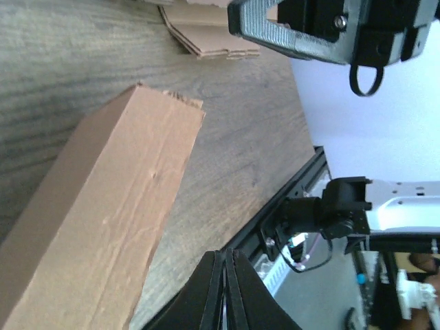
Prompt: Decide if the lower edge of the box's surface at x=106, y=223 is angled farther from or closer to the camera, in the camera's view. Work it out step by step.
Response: Normal (right, down, forward): [0.37, -0.39, -0.84]
Result: Closer.

